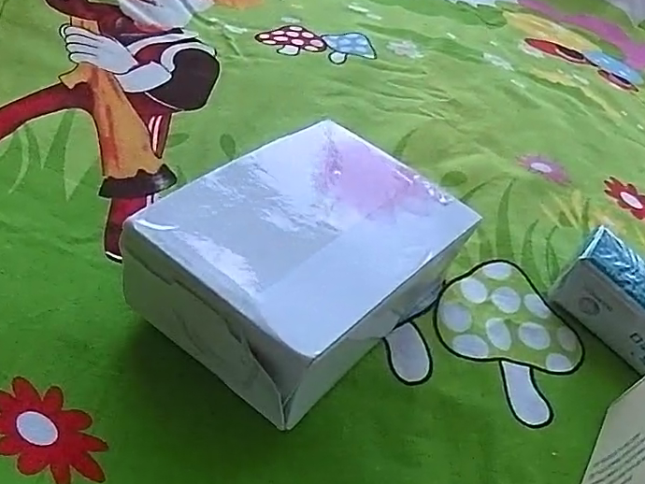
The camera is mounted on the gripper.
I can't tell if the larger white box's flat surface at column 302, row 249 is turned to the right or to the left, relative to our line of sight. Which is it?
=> To the right.
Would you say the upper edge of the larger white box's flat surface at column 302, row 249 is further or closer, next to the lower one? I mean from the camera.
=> Further.
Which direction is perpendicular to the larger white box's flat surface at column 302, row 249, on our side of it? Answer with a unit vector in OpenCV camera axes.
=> (0.23, -0.71, -0.67)
